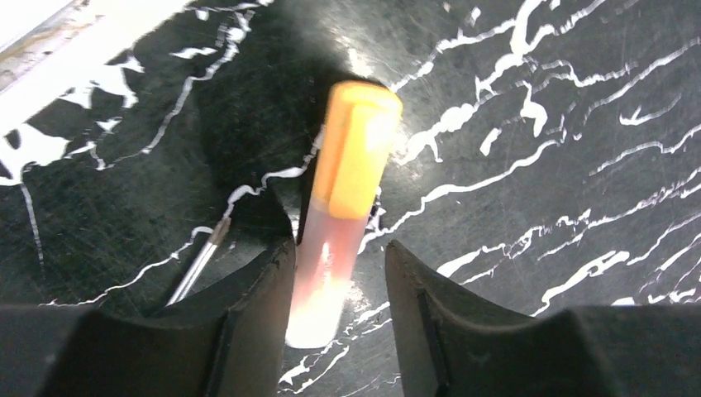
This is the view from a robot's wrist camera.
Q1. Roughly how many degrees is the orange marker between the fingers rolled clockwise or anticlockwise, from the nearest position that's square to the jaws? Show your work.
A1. Ends: upper (369, 83); lower (305, 350)
Axis, lower to upper (right, down, forward): [0.22, -0.85, -0.48]
Fingers: [-0.01, -0.76, 0.65]
Result: 13 degrees clockwise

